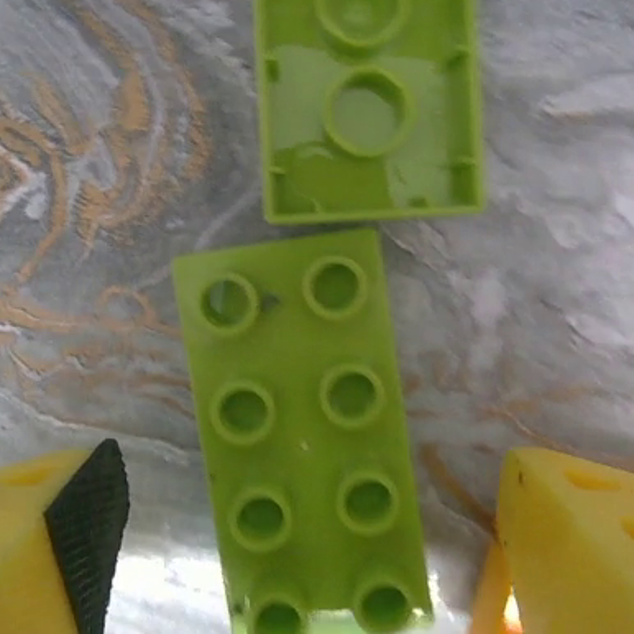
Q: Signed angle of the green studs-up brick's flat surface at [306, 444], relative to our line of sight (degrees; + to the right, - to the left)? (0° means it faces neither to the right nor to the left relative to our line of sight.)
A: 1
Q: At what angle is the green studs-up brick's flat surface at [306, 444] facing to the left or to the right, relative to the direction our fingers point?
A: right by 1°
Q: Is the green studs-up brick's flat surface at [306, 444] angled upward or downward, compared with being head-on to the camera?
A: down
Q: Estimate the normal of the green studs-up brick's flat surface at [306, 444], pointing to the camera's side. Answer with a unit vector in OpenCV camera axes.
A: [0.03, 0.15, -0.99]
